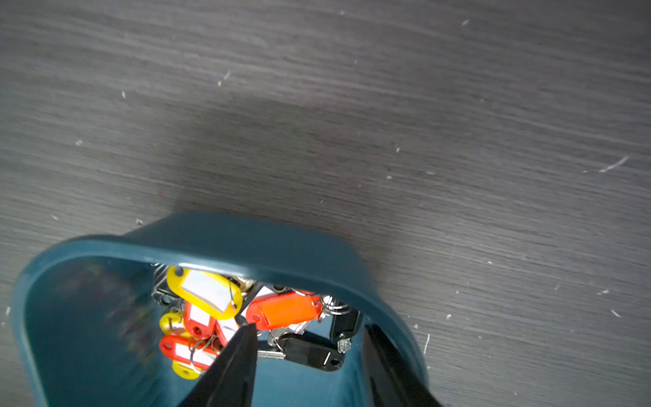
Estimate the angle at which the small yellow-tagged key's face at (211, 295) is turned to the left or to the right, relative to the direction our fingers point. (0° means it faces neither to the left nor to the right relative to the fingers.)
right by 2°
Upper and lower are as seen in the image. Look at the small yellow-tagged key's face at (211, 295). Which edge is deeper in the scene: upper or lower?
lower
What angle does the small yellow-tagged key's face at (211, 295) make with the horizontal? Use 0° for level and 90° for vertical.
8°
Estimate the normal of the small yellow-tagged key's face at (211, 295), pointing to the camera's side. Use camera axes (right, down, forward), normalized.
x=0.06, y=0.28, z=-0.96
